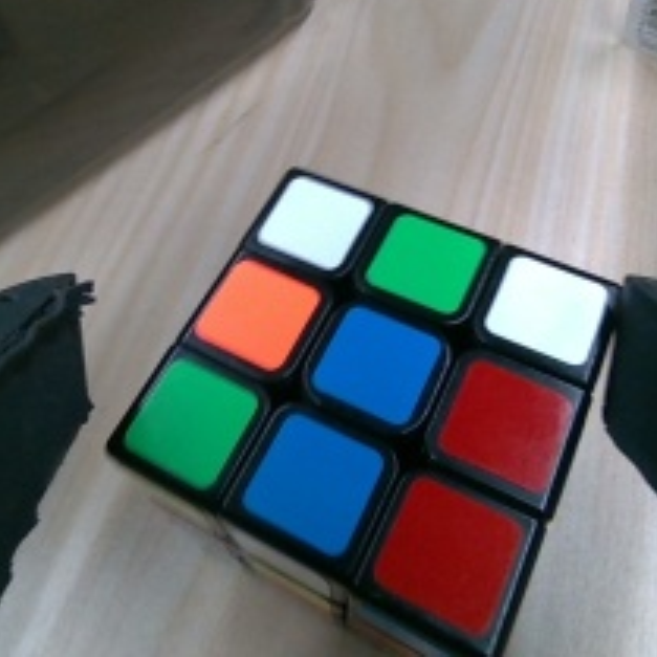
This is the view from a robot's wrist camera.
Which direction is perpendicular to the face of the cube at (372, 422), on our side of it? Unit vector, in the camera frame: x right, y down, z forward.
[-0.03, -0.45, -0.89]
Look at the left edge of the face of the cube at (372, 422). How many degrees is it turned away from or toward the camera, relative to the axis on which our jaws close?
Away from the camera by 5°.
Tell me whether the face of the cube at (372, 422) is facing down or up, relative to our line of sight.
Up.
